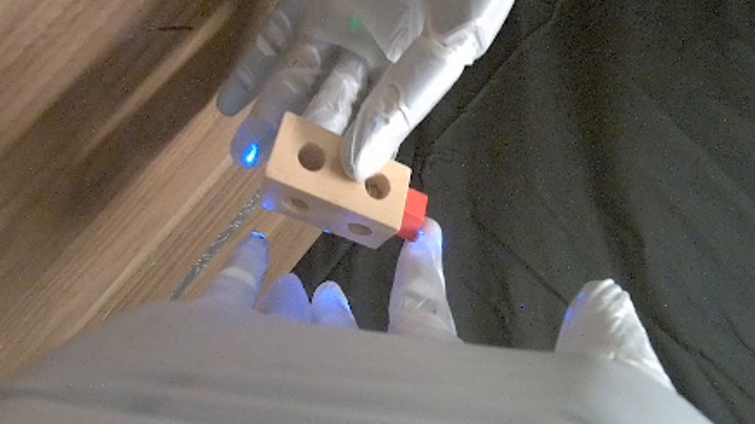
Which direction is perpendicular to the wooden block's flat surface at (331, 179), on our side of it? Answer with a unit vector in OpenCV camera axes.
[0.18, -0.31, -0.93]
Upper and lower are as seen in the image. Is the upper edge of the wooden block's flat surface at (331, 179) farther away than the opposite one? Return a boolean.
True
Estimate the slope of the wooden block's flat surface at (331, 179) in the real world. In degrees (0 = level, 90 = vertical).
82 degrees
